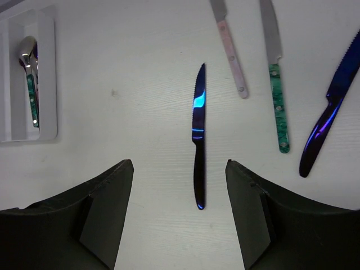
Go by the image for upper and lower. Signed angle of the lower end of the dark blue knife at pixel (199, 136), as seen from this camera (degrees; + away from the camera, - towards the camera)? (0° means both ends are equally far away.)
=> 0
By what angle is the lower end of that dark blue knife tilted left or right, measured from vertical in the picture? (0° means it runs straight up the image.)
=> 0°
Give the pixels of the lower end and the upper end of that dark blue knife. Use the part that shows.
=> (199, 209) and (199, 63)
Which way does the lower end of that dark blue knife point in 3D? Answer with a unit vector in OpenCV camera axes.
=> (0.00, 1.00, -0.01)
